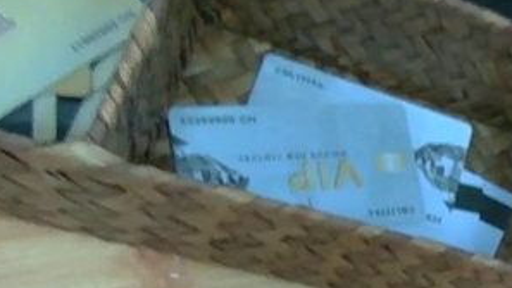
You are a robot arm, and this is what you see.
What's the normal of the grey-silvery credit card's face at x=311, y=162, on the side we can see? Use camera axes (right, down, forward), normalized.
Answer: (0.04, -0.35, -0.94)
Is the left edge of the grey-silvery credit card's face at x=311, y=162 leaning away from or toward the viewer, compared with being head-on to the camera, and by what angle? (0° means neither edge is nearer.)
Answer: 6 degrees toward
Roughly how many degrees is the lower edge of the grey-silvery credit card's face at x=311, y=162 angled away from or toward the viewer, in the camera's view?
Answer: 20 degrees toward
